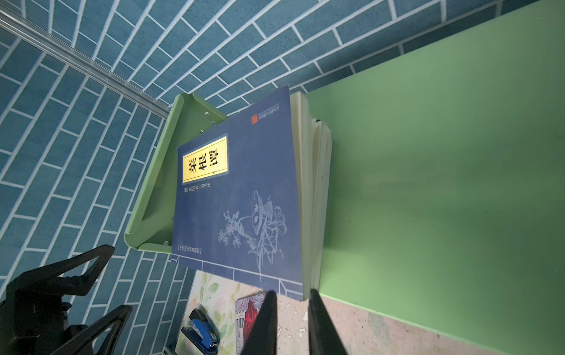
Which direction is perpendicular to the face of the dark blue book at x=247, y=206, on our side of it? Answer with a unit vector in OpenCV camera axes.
x=-0.65, y=-0.13, z=-0.75
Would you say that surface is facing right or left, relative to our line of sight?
left
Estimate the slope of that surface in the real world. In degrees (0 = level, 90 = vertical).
14 degrees
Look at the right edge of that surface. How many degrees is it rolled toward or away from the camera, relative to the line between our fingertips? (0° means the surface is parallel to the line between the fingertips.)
toward by 39 degrees
